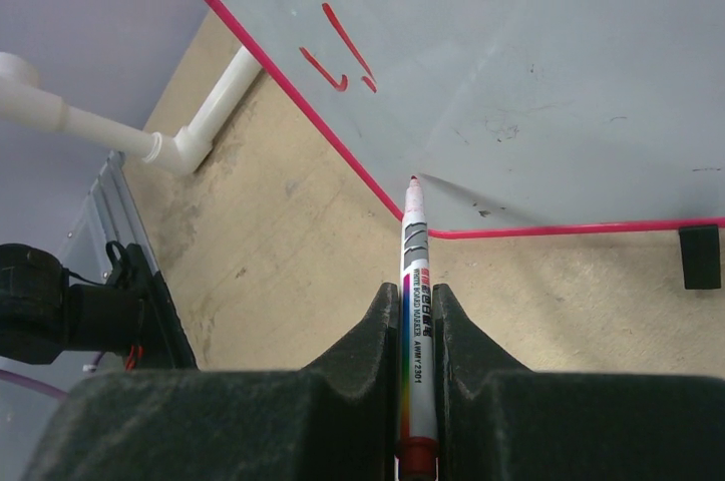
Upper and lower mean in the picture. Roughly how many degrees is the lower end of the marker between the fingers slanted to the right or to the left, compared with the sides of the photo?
1 degree right

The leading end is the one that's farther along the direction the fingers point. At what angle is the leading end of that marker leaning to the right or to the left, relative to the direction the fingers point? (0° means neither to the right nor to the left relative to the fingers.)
1 degree left

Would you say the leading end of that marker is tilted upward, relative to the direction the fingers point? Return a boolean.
false

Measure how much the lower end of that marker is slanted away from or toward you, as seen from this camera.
52 degrees toward

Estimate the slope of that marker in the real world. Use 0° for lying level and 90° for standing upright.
31 degrees

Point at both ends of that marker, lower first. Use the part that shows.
(419, 480) and (413, 176)

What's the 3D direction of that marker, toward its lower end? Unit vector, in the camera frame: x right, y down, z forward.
x=-0.09, y=0.56, z=-0.82

